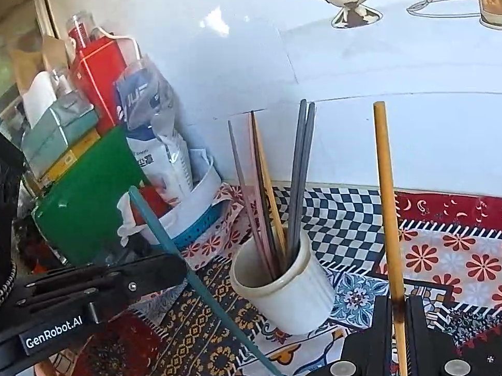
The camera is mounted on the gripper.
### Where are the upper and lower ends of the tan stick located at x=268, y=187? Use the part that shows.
x=253, y=111 and x=288, y=262

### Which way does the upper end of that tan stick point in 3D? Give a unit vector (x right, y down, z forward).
(-0.24, -0.96, 0.12)

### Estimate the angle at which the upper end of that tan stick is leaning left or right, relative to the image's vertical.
Left by 13 degrees.

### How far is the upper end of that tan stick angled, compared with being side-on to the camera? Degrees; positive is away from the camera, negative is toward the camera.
6

